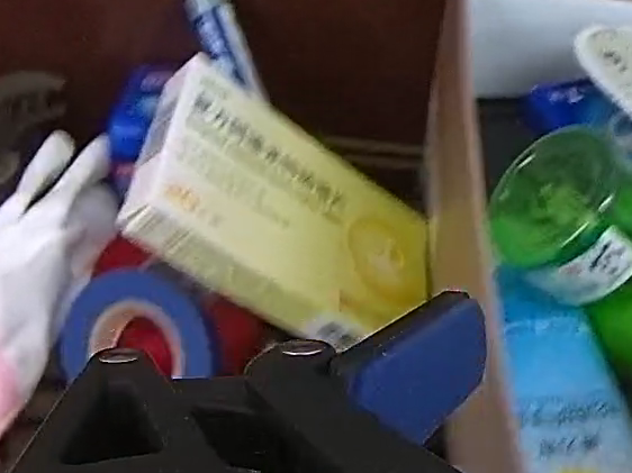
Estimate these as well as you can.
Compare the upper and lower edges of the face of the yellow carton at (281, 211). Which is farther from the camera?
upper
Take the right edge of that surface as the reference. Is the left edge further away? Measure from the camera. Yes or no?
no
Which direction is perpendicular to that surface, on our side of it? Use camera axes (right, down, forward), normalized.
[0.64, -0.40, -0.65]
